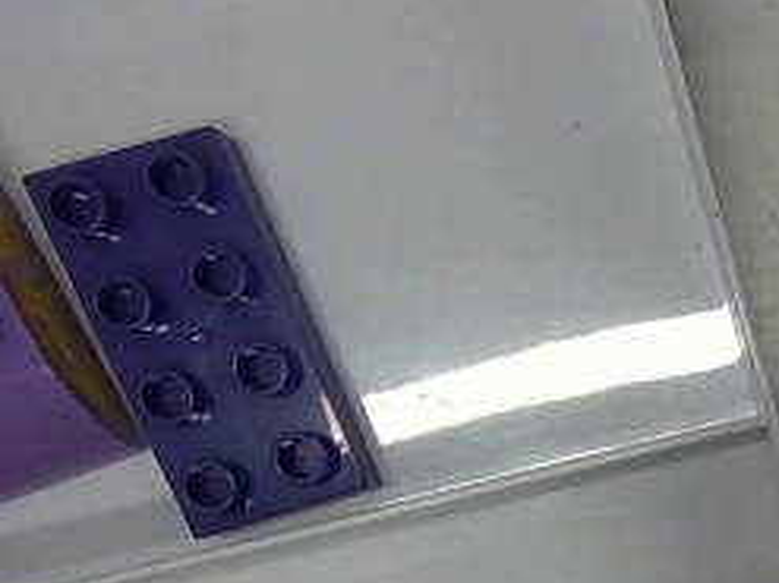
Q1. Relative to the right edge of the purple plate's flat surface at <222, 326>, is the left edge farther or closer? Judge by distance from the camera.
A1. Farther.

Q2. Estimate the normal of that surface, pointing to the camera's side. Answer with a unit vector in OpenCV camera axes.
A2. x=-0.17, y=-0.14, z=-0.98

